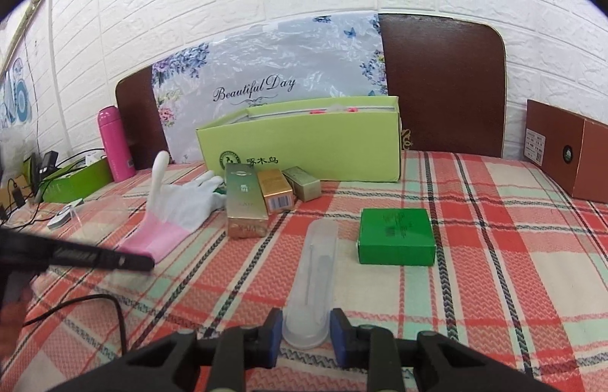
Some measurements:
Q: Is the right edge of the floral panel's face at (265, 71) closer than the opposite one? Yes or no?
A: Yes.
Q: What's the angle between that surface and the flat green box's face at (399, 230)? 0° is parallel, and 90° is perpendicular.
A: 86 degrees.
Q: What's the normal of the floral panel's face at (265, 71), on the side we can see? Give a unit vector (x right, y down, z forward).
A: x=-0.28, y=0.40, z=-0.87
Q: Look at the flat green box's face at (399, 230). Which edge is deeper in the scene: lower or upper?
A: The upper edge.
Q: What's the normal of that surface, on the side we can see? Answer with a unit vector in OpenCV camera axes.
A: x=-0.13, y=-0.89, z=-0.44
